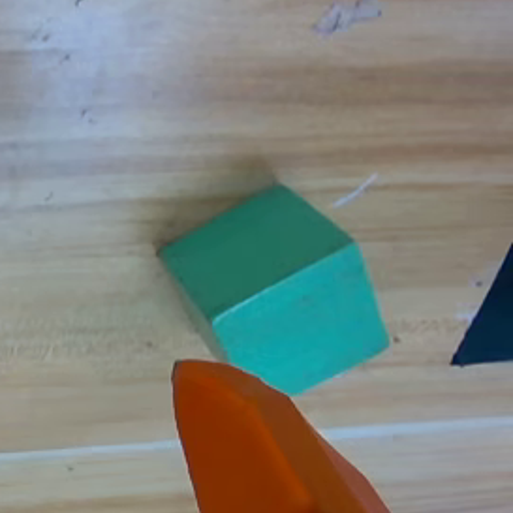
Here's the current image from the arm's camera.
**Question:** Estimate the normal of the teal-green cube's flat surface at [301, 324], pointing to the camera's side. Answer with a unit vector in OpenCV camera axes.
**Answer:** [0.43, 0.45, -0.79]

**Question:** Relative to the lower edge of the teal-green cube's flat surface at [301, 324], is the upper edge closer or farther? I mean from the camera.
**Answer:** closer

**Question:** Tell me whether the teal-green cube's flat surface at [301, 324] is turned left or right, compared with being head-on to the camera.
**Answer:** right

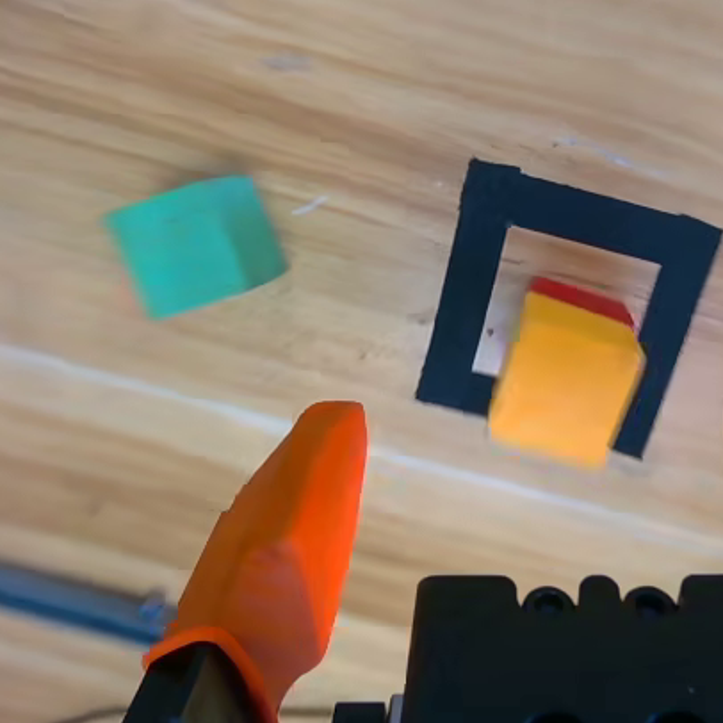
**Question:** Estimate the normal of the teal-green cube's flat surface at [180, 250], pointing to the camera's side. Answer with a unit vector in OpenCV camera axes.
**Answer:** [-0.28, 0.27, -0.92]

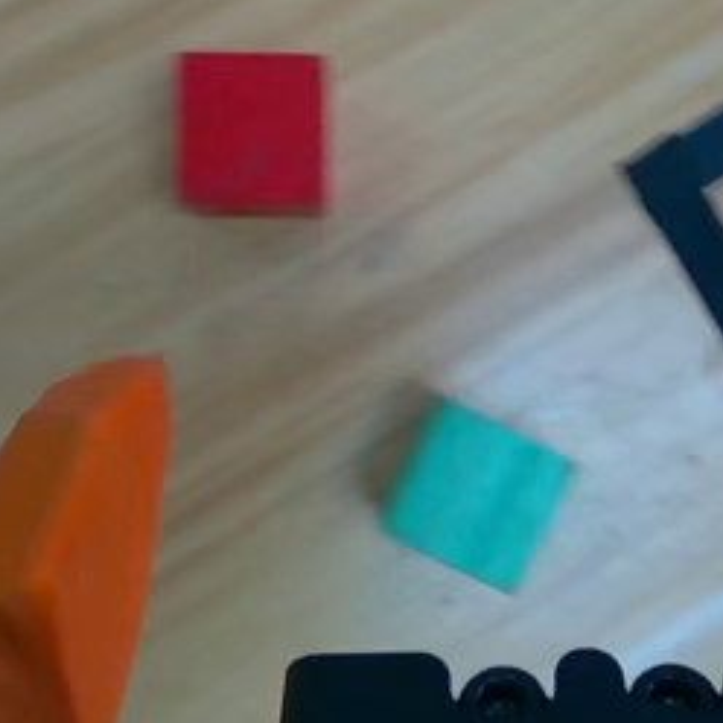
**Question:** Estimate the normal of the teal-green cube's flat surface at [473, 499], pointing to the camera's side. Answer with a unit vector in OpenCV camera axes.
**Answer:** [0.01, 0.03, -1.00]

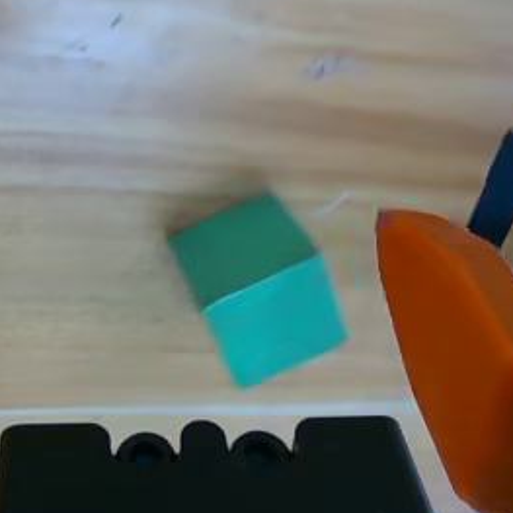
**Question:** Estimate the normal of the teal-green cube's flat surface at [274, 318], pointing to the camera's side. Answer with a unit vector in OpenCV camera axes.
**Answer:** [0.35, 0.53, -0.77]

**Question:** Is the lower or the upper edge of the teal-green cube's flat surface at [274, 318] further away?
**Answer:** the lower edge

